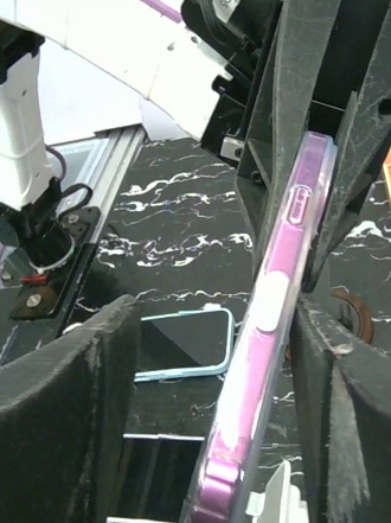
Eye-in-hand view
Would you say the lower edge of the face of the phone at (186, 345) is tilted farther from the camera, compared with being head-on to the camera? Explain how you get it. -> Normal (right, down, forward): [-0.33, -0.66, -0.68]
Result: No
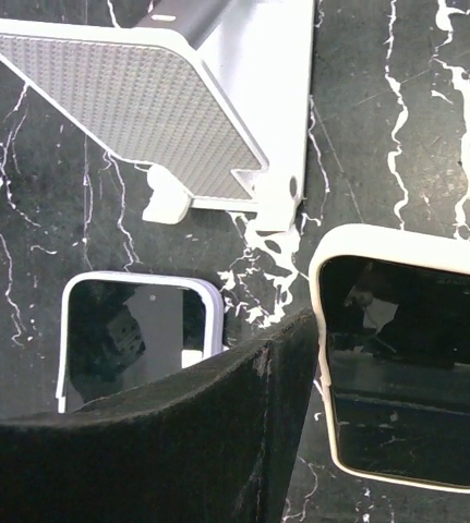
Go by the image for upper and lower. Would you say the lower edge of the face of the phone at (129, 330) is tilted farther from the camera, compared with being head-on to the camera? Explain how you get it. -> Normal (right, down, forward): [-0.47, 0.09, -0.88]
Result: Yes
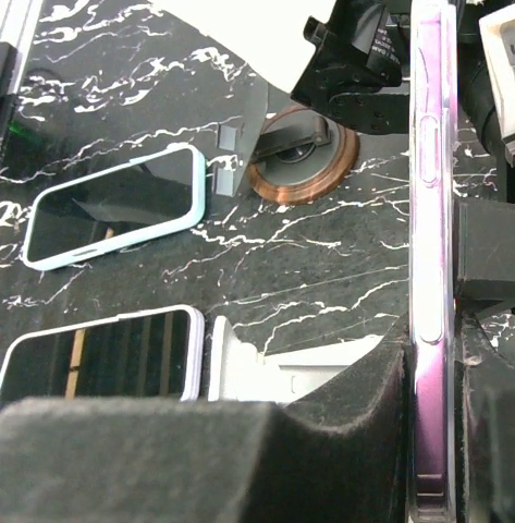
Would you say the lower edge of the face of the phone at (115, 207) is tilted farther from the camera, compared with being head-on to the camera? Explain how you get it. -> Normal (right, down, forward): [-0.53, -0.39, -0.75]
Result: No
